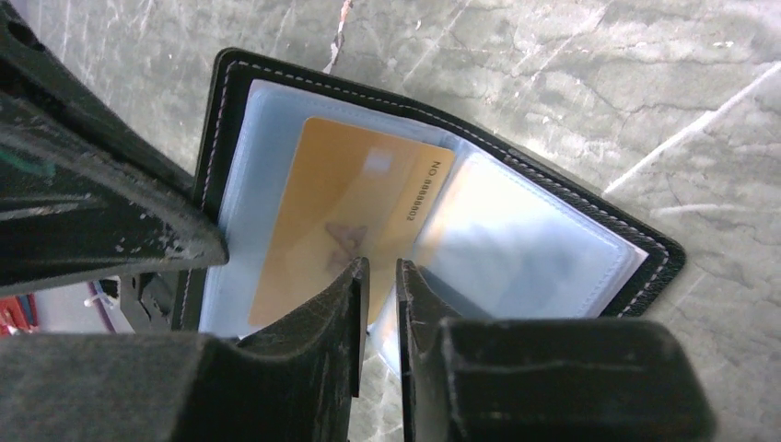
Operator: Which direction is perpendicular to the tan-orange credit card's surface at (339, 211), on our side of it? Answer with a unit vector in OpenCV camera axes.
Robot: [0.38, 0.55, -0.74]
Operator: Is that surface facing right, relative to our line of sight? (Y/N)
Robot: Y
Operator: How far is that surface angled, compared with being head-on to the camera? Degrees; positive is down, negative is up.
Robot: 34
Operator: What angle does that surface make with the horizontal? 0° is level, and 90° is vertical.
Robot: 66 degrees
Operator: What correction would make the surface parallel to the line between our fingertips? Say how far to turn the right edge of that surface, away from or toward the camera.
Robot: turn it toward the camera by 23 degrees
